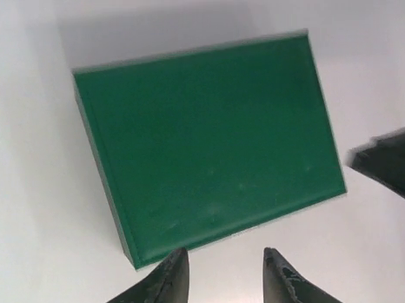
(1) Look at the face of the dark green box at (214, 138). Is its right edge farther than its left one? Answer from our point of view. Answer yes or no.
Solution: Yes.
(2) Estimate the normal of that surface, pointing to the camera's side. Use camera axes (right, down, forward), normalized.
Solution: x=0.29, y=-0.14, z=-0.95
